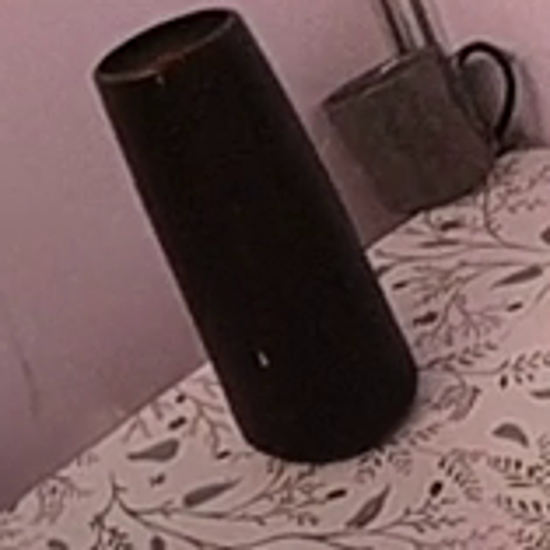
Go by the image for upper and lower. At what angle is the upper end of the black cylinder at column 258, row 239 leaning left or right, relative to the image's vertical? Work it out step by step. Ends: upper column 155, row 26; lower column 352, row 456
Result: 25° left
